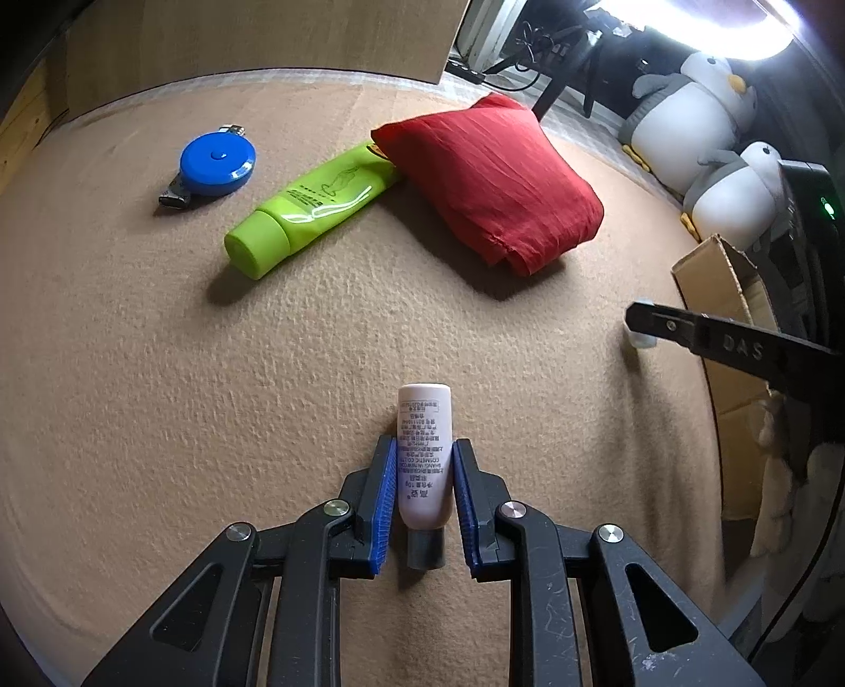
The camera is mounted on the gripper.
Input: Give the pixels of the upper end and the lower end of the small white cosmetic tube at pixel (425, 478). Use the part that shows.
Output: (427, 383) and (422, 572)
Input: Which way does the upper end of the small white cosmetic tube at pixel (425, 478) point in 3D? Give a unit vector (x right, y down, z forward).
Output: x=0.03, y=-0.98, z=0.19
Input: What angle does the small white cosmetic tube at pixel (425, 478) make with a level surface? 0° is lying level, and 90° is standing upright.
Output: 12 degrees.
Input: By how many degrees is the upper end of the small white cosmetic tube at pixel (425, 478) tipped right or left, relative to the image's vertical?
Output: 1 degree right.
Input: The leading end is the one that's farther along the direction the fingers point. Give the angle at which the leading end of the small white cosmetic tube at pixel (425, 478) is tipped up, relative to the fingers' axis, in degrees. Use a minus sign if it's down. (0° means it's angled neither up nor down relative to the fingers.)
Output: 67
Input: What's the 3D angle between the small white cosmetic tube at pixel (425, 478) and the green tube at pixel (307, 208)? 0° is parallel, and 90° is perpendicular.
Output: 35 degrees.
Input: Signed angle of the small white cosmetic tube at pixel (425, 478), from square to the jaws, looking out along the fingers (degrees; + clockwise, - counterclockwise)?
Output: 1
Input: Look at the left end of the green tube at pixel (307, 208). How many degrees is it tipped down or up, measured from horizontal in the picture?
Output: 36 degrees down.
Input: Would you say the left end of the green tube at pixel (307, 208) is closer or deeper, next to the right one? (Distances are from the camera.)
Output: Closer.
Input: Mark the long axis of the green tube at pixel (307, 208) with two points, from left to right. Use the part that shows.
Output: (233, 268) and (388, 155)
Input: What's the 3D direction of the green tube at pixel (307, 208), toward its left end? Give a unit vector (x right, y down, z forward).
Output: x=-0.41, y=0.71, z=-0.57
